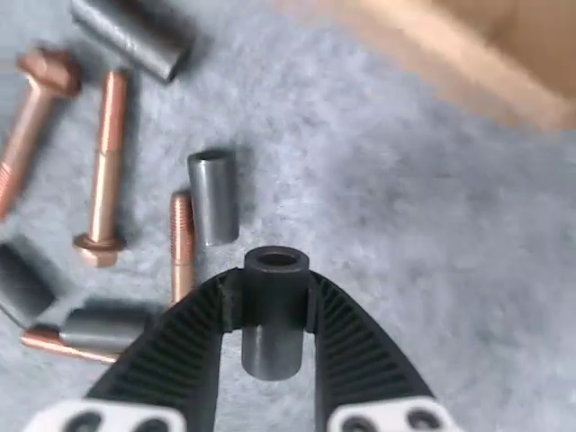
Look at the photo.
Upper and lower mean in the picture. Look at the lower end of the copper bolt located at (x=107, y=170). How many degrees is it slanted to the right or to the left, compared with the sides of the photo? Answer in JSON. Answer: {"direction": "left", "degrees": 6}
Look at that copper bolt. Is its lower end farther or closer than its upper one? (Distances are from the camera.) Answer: farther
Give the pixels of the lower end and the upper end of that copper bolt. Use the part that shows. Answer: (x=97, y=266) and (x=118, y=70)
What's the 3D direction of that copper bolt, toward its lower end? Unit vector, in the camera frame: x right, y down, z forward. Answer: (-0.23, 0.92, 0.31)
